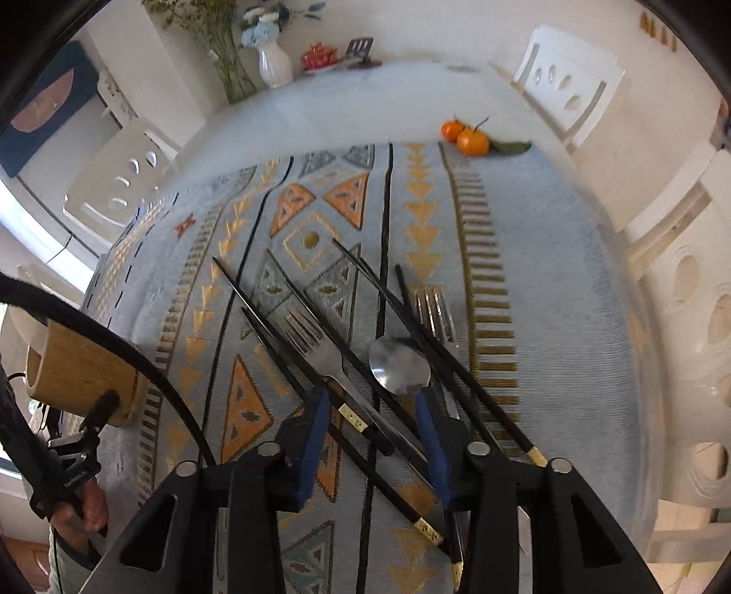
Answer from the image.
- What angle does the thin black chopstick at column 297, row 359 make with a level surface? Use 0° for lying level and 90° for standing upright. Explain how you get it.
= Ends: upper column 212, row 258; lower column 392, row 453
Axis, lower to upper (right, down, forward): [-0.70, -0.53, 0.48]
Up: [-0.20, -0.48, -0.86]
Result: 1°
